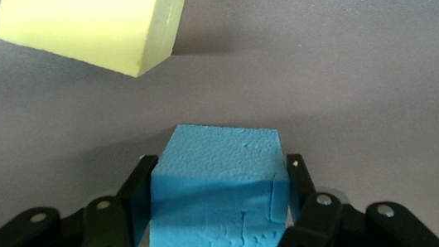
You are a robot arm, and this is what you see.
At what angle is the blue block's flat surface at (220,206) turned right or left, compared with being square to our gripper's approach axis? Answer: Left by 1°
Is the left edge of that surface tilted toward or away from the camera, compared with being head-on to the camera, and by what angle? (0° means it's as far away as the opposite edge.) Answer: Away from the camera by 5°
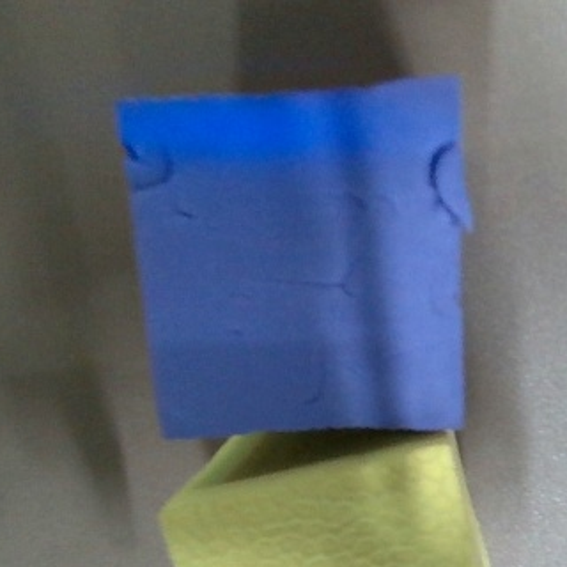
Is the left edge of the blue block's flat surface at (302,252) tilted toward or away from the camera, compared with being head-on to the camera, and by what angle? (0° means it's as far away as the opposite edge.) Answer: Away from the camera by 10°
